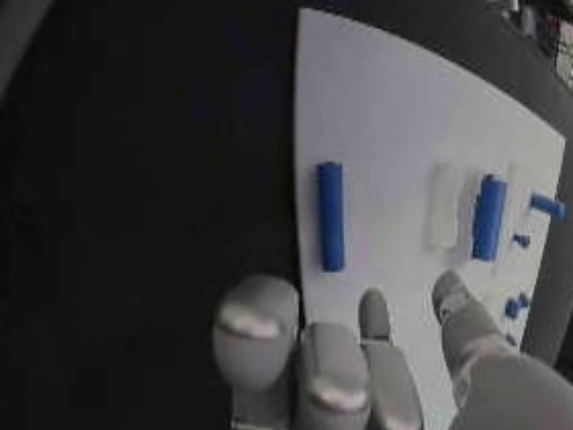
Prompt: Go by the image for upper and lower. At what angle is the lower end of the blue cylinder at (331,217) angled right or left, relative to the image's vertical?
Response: 3 deg right.

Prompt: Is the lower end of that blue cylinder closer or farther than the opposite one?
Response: Farther.

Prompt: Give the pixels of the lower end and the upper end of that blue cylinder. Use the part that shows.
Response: (334,271) and (329,162)

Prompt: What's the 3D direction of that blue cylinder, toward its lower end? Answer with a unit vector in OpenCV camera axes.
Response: (0.13, 0.98, 0.16)

